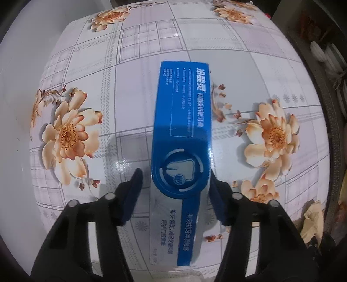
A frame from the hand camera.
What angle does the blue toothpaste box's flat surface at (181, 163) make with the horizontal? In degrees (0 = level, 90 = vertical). 0 degrees
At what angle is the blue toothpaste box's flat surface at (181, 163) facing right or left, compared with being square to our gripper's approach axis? left by 2 degrees
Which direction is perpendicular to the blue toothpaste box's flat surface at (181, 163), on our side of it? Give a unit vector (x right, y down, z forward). [-0.03, -0.13, -0.99]
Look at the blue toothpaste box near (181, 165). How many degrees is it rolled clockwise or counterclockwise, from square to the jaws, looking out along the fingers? clockwise by 3 degrees
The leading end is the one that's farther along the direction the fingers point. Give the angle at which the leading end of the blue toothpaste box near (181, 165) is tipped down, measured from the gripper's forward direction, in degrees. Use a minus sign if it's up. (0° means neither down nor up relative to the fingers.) -66
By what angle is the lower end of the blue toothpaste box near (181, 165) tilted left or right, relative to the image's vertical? left by 3 degrees
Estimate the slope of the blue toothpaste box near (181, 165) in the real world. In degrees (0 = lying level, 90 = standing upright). 0 degrees
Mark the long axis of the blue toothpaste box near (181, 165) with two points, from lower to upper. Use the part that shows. (174, 266) and (184, 61)
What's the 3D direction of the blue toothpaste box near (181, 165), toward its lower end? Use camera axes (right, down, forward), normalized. [-0.05, 0.99, -0.13]
